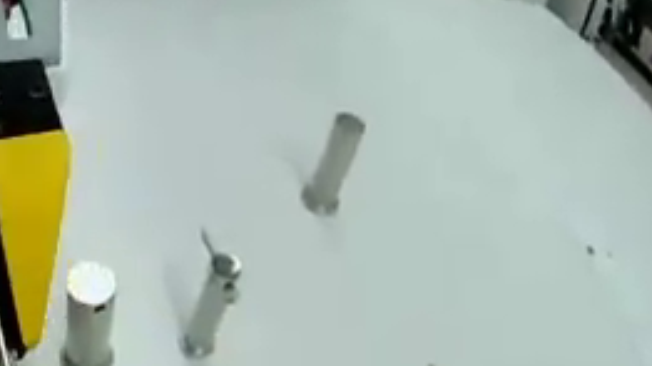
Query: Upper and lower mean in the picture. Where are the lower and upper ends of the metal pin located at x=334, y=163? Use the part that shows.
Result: x=314, y=211 and x=353, y=114
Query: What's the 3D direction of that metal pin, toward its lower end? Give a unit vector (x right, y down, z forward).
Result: [-0.33, 0.73, 0.60]
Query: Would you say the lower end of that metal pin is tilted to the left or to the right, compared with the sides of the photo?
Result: To the left.
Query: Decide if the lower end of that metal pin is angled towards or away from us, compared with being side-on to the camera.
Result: Away from us.
